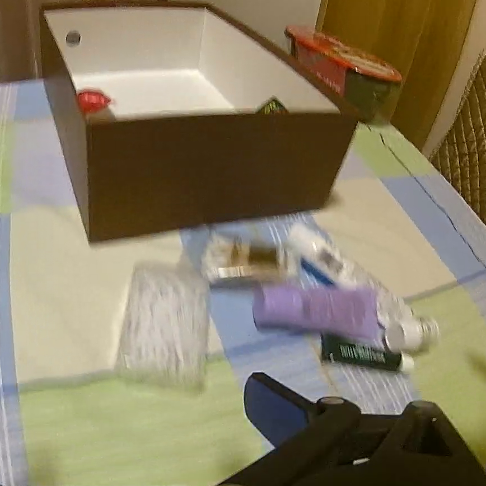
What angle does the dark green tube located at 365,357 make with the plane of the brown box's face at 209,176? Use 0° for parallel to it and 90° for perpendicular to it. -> 36 degrees
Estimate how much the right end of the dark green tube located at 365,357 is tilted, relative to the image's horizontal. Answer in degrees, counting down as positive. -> 13
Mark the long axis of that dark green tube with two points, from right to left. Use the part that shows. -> 412,367 and 318,346
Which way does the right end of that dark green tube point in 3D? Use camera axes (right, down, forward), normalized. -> [0.98, 0.20, -0.05]
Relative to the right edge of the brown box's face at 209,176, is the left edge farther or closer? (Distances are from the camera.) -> Closer
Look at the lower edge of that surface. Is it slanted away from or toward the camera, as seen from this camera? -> Away
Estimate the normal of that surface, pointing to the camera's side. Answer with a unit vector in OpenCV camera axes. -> [0.42, 0.72, -0.56]
